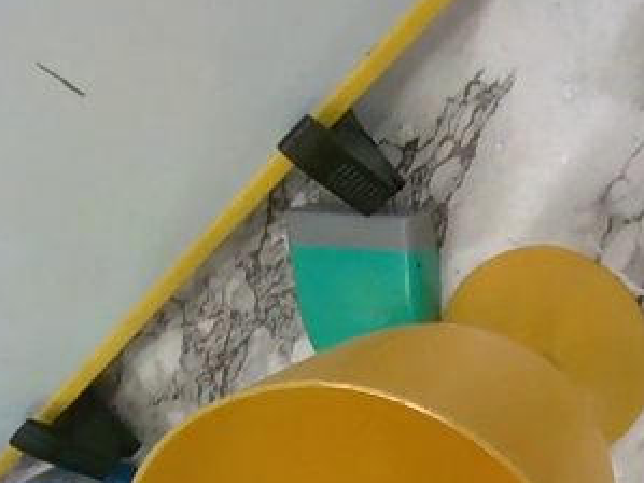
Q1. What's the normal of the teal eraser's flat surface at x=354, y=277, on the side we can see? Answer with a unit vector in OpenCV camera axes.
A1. x=-0.44, y=0.19, z=-0.88

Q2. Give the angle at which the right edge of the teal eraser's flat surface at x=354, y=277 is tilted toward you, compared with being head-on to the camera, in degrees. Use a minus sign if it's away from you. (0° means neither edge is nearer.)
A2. 25

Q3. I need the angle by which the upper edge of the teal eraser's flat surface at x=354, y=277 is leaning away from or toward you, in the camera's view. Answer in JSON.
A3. {"direction": "toward", "degrees": 14}

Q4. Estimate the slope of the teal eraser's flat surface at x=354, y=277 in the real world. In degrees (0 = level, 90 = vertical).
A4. 1 deg.

